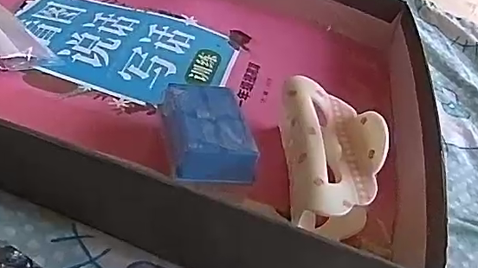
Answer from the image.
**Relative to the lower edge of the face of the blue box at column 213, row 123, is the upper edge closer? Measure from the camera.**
nope

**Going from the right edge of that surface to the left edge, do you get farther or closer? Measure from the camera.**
closer

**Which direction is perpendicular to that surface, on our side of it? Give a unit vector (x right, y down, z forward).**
(0.29, -0.75, -0.60)

